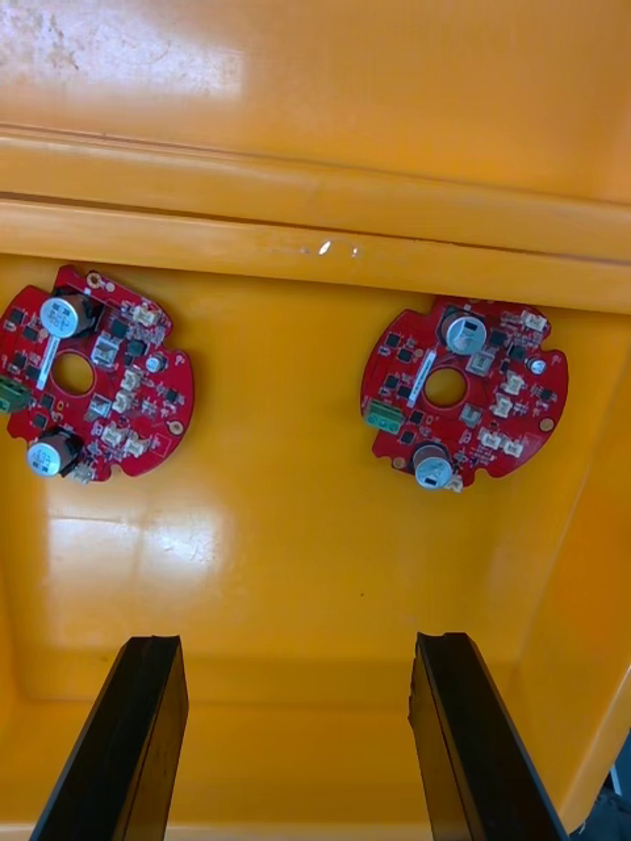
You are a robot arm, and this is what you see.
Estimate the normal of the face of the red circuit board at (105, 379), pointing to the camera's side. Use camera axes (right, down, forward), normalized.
[-0.09, 0.31, -0.95]
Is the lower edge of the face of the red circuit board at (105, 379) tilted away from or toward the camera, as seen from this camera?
Away
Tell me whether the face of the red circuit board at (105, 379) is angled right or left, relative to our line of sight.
Left
